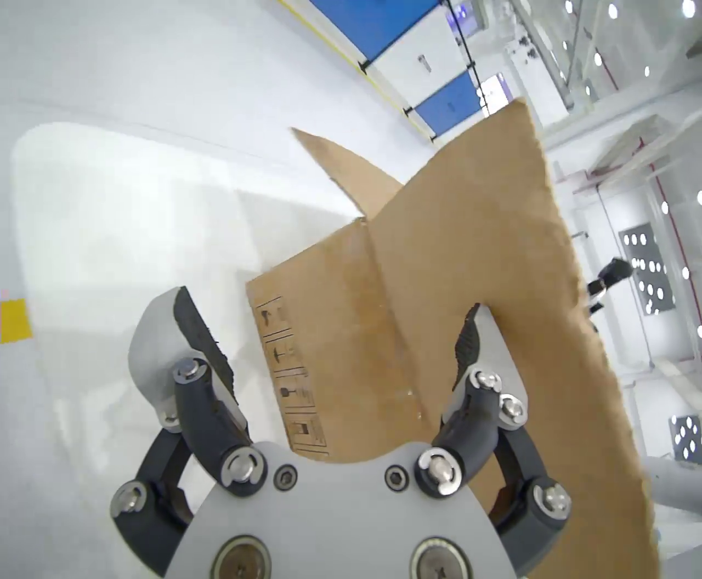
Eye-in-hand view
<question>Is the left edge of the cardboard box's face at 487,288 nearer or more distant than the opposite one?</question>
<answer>more distant</answer>
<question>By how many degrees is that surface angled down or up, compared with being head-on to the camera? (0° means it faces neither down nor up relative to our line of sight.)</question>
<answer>7 deg down</answer>
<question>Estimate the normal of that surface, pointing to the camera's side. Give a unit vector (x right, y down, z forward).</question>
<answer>x=-0.72, y=0.11, z=-0.68</answer>
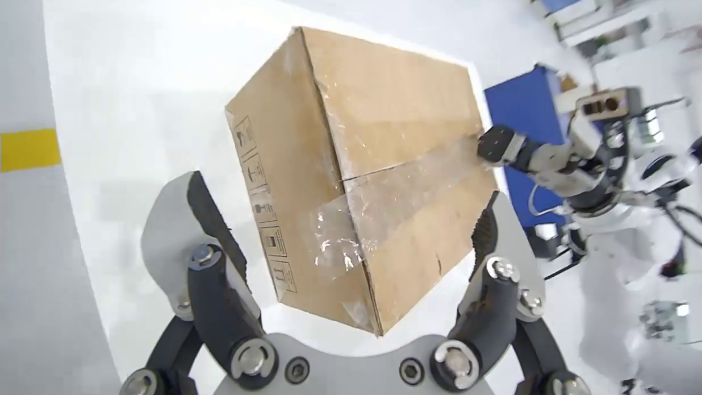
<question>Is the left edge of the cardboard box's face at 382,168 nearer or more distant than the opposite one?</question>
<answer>nearer</answer>
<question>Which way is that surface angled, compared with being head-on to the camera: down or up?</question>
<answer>up</answer>
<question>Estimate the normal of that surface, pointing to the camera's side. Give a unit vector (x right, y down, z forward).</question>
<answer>x=0.67, y=-0.12, z=-0.73</answer>
